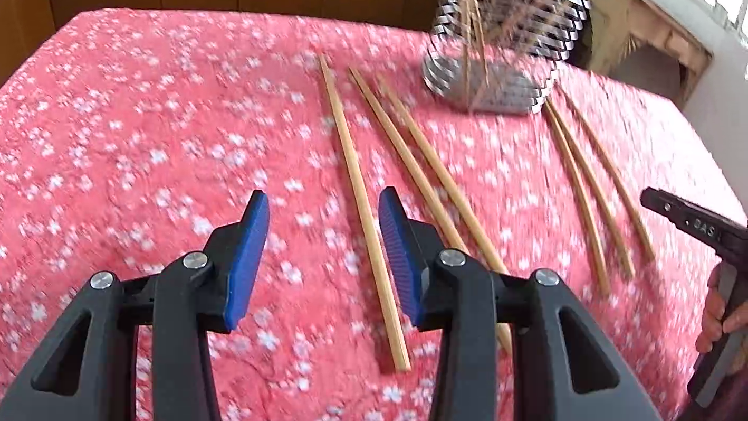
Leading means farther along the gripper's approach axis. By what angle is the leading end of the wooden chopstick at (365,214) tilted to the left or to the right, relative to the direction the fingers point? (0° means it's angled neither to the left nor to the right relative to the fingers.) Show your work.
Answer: Ends: upper (322,54); lower (405,371)
Axis, lower to upper (right, down, forward): (-0.24, -0.84, 0.49)
Fingers: (-0.15, -0.53, 0.84)
Result: 9 degrees left
